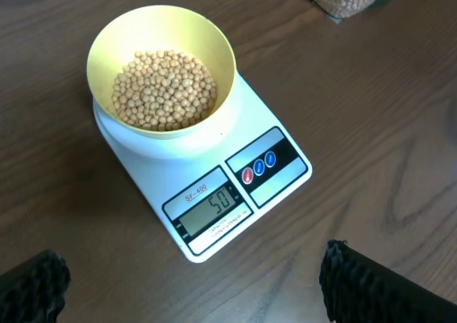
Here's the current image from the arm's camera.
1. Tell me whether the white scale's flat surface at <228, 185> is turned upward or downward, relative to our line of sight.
Upward.
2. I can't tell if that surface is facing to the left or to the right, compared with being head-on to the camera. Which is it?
To the right.
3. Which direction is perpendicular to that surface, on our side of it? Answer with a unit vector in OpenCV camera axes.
(0.26, -0.23, -0.94)
